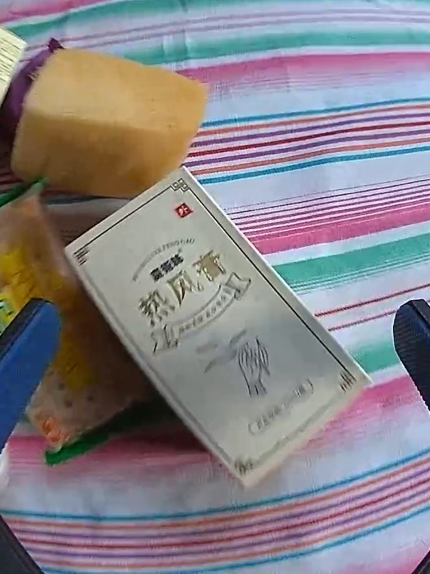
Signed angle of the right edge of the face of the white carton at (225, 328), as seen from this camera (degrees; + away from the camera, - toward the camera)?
1
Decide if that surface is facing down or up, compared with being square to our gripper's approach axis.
Up.
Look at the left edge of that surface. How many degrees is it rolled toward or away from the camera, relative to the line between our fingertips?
Toward by 1 degree.
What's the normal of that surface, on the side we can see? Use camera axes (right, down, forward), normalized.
(0.00, -0.21, -0.98)
